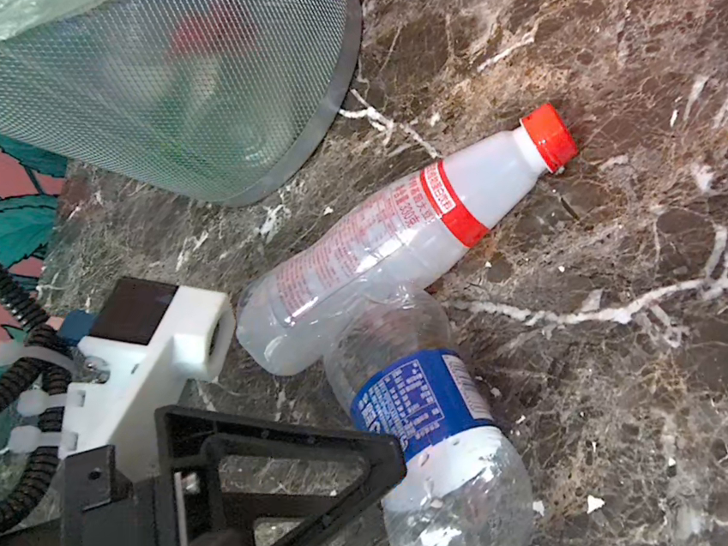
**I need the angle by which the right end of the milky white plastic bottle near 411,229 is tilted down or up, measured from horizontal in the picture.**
Up by 33 degrees.

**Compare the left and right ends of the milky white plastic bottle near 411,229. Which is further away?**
Left.

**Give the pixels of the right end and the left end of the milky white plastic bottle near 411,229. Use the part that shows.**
567,130 and 239,340

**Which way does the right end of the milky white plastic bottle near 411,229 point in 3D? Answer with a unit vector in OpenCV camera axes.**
x=0.80, y=-0.49, z=-0.33

